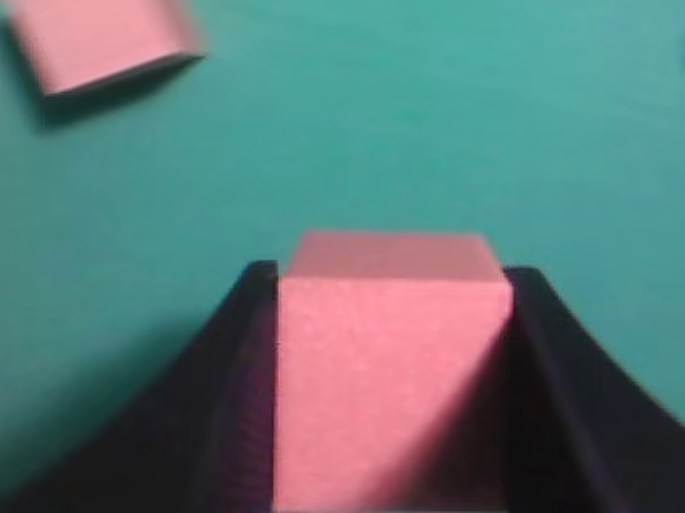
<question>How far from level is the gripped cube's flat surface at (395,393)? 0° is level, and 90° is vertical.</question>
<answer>3°</answer>
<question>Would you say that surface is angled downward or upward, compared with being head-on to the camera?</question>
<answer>downward</answer>
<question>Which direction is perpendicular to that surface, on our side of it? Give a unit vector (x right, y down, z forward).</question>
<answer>[-0.02, 0.22, -0.98]</answer>
